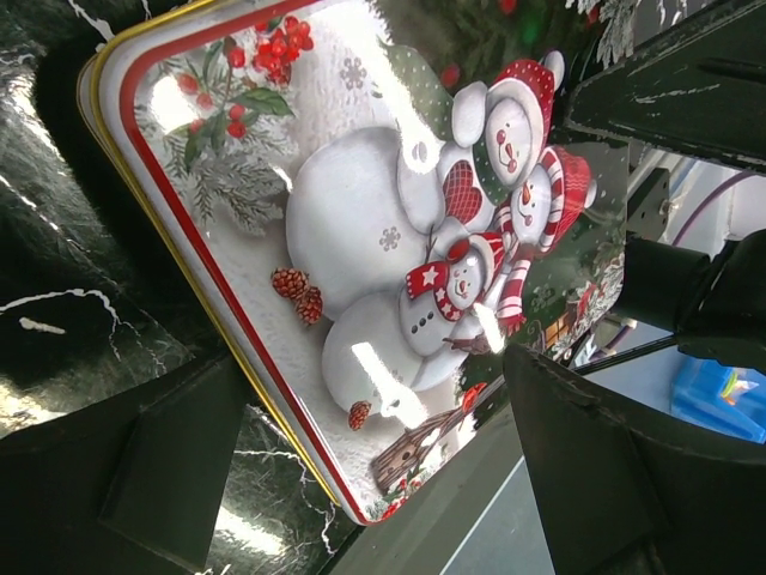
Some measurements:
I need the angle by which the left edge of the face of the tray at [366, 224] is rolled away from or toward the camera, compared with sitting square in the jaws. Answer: toward by 36 degrees
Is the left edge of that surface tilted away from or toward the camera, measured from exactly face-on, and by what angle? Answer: toward by 35 degrees
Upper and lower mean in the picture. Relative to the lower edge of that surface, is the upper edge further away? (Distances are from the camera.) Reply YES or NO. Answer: NO
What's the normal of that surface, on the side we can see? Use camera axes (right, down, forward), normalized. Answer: x=0.59, y=0.29, z=-0.75
